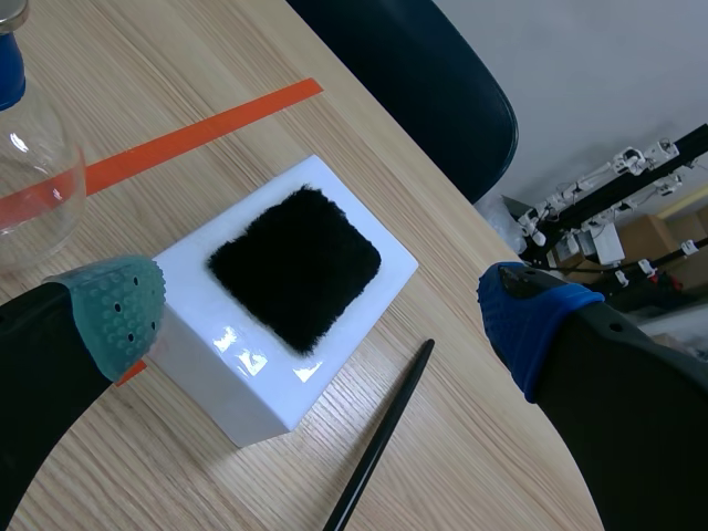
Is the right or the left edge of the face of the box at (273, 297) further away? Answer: Right.
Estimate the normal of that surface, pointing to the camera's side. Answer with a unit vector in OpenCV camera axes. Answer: x=0.47, y=-0.40, z=-0.78
